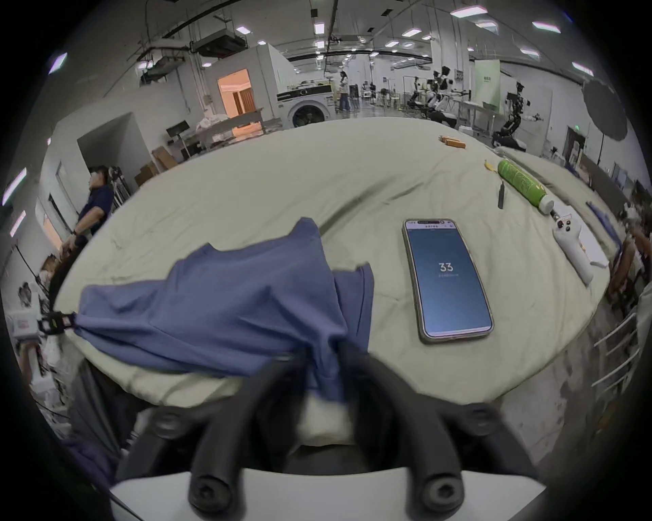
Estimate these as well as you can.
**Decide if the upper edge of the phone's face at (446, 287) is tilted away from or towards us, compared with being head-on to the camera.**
Away

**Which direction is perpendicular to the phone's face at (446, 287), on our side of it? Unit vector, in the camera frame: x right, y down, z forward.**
[-0.14, -0.64, -0.75]

